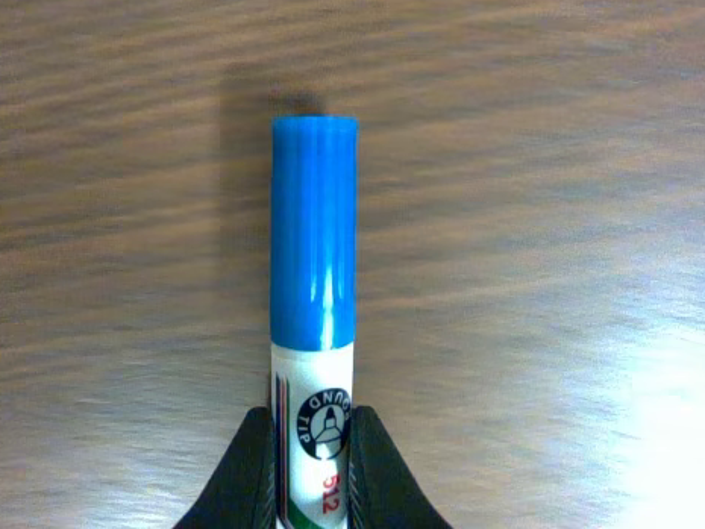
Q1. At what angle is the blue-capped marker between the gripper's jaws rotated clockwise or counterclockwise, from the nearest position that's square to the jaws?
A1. 0 degrees

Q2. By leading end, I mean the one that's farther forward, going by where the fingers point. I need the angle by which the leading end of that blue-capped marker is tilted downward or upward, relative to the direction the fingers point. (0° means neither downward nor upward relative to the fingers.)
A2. upward by 68 degrees

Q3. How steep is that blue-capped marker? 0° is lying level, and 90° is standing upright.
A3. 6 degrees

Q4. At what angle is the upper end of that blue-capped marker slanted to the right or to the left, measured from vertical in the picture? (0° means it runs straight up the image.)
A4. 0 degrees

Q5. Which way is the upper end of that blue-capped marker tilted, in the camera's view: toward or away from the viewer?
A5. toward the viewer

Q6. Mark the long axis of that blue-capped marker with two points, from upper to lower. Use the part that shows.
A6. (313, 115) and (311, 528)

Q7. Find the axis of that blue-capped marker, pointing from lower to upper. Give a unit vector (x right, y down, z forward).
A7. [0.01, -1.00, -0.09]

